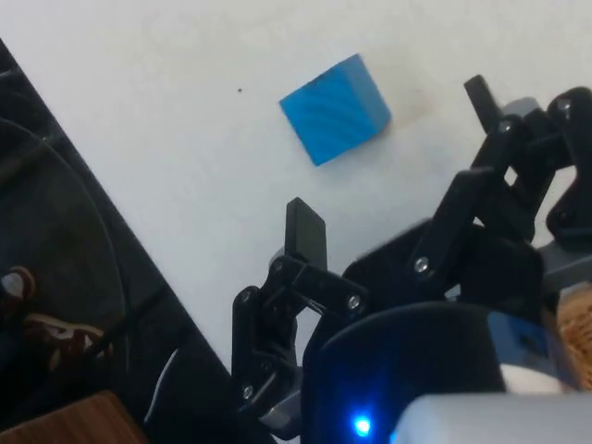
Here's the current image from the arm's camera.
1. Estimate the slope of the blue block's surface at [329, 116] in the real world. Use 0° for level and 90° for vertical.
1 deg
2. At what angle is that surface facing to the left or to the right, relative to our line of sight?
16 deg to the left
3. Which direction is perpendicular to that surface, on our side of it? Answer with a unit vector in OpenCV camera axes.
(-0.32, 0.37, -0.87)
